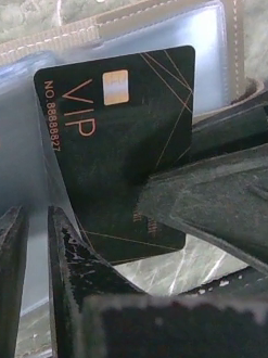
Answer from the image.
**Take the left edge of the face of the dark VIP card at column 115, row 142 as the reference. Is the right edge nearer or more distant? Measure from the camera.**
More distant.

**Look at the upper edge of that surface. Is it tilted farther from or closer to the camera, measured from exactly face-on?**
Closer.

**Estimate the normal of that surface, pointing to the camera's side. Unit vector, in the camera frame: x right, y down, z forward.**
(0.39, 0.45, -0.81)

